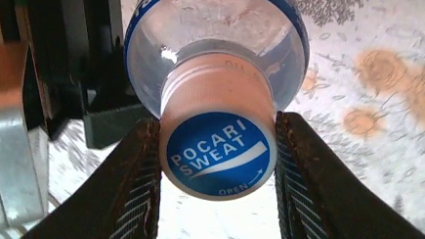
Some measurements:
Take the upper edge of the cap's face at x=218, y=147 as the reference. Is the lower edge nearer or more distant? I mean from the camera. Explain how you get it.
Normal (right, down, forward): x=-0.03, y=0.61, z=-0.79
Result: More distant

